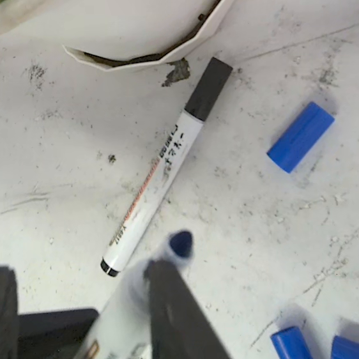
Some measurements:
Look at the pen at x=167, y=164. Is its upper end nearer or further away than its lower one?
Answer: nearer
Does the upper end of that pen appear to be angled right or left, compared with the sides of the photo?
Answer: right
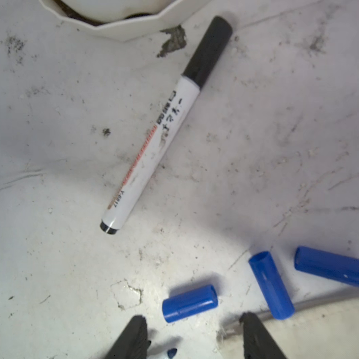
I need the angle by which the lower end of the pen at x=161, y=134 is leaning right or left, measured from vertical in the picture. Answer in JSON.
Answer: {"direction": "left", "degrees": 30}
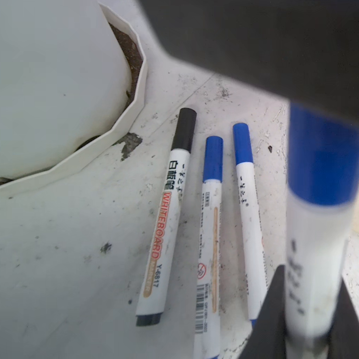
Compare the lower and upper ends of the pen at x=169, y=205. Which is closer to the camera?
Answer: lower
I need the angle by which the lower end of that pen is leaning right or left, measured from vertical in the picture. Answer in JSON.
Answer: {"direction": "left", "degrees": 11}
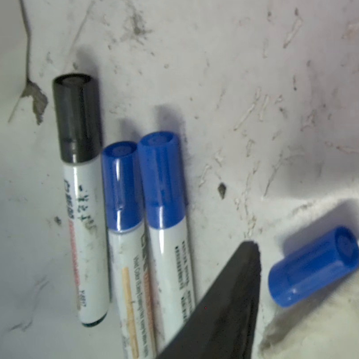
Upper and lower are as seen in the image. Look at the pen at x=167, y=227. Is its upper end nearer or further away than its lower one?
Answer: nearer
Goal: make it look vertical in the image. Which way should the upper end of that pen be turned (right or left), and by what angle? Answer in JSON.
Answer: {"turn": "right", "degrees": 6}
